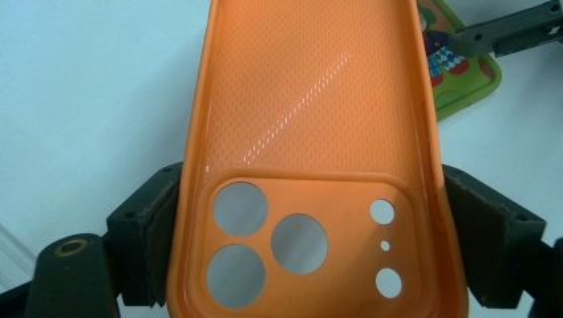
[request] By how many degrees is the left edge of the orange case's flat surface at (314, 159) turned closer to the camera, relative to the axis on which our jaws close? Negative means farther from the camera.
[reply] 1
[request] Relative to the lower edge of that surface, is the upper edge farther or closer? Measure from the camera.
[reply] farther
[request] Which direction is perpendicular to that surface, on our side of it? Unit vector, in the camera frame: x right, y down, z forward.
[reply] (0.01, -0.37, -0.93)
